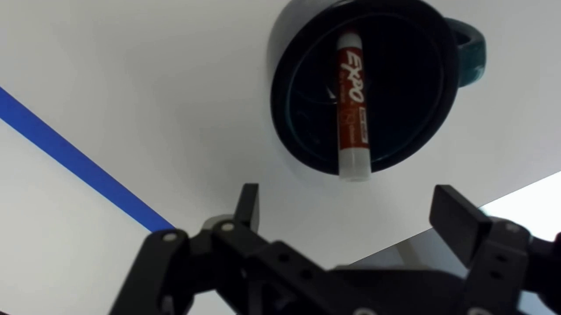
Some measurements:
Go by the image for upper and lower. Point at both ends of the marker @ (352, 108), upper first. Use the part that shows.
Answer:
(347, 31) and (357, 181)
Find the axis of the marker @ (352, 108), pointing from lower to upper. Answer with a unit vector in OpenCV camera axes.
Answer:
[-0.02, -0.98, 0.20]
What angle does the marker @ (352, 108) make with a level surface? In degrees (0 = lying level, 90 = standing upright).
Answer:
46°
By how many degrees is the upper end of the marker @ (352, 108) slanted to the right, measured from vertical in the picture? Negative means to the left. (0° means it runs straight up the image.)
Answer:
-4
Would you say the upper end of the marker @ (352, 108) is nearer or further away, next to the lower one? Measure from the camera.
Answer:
further away
